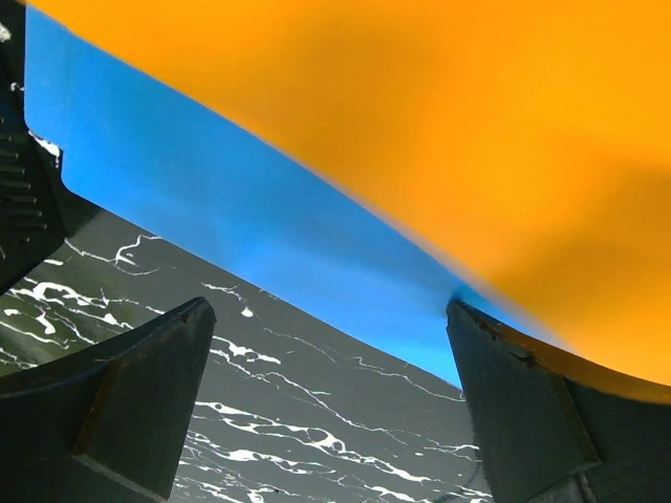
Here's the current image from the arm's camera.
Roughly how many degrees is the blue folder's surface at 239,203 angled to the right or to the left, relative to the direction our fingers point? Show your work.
Normal (right, down, forward): x=-0.22, y=0.62, z=-0.75
Fingers: x=0.01, y=-0.76, z=0.66
Result: to the left by 12°

